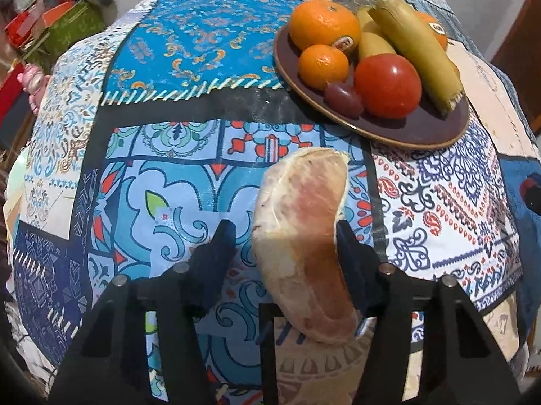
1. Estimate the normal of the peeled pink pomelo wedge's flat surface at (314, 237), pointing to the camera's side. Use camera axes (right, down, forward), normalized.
(0.20, -0.23, -0.95)
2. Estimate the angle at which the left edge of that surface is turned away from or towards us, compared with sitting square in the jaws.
towards by 14°
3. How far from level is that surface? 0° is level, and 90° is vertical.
13°
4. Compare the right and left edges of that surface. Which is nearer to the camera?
left
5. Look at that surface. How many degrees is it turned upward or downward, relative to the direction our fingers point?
up by 38°
